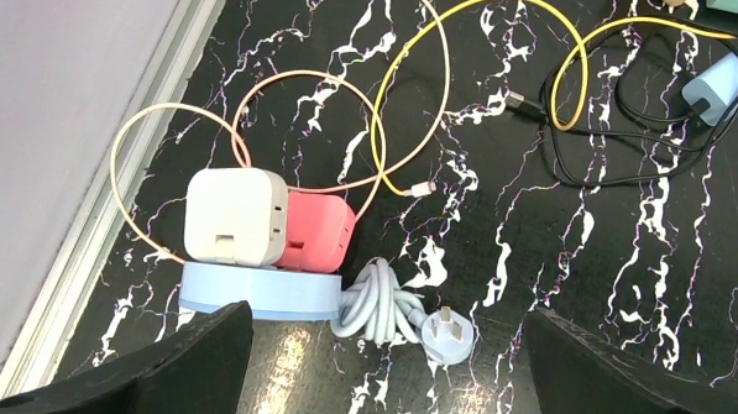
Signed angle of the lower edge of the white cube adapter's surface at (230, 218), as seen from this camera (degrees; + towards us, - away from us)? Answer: 3
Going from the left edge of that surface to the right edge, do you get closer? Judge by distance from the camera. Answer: Yes
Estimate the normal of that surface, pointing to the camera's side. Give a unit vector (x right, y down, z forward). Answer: (-0.41, -0.07, -0.91)
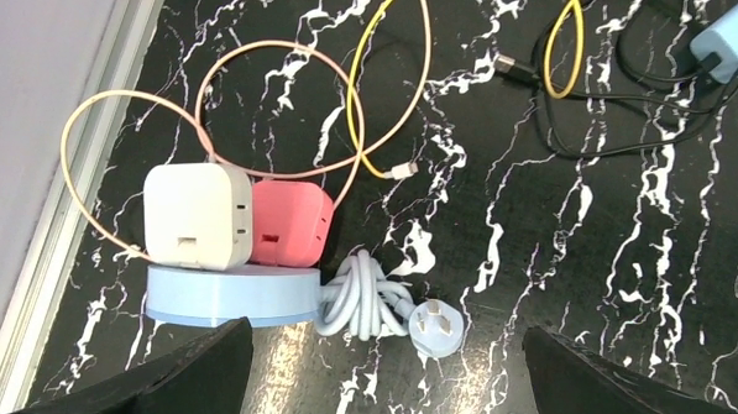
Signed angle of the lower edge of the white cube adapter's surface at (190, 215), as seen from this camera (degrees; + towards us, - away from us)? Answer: -4
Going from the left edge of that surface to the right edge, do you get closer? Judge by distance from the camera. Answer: Yes
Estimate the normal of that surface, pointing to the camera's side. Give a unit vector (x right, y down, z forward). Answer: (-0.40, 0.02, -0.92)
